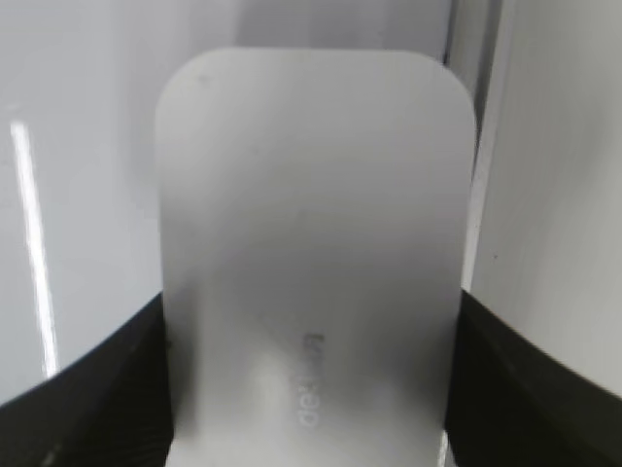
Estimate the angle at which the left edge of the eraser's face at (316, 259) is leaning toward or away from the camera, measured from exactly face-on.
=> 0 degrees
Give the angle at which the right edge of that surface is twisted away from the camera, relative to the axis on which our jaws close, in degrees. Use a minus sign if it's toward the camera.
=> -2
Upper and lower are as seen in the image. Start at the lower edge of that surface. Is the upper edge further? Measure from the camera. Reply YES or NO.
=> NO
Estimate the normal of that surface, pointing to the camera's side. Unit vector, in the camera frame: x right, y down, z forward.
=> [-0.01, 0.24, -0.97]
